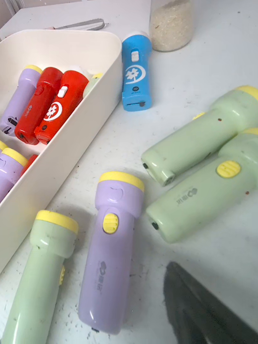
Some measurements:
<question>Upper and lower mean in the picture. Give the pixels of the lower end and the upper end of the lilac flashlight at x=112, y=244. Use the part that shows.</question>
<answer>x=98, y=331 and x=123, y=172</answer>
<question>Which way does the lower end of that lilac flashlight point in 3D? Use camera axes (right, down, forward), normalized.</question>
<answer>x=-0.14, y=0.88, z=-0.44</answer>
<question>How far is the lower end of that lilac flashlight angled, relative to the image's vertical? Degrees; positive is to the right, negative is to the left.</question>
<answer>-9</answer>
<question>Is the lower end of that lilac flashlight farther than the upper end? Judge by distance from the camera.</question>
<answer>no</answer>
